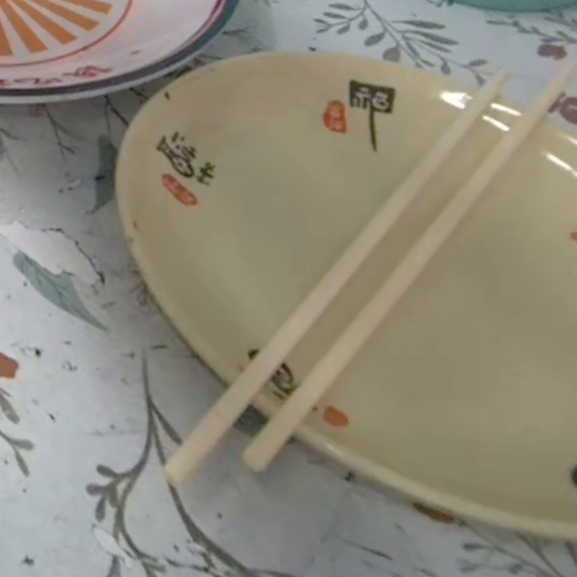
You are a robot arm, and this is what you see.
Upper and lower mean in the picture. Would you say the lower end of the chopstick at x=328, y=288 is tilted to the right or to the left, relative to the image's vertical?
To the left.
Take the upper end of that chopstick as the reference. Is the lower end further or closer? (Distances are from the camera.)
Closer.
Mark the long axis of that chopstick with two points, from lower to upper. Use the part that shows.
x=167, y=481 and x=505, y=73
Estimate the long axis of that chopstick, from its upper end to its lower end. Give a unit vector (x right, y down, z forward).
x=-0.44, y=0.53, z=-0.73
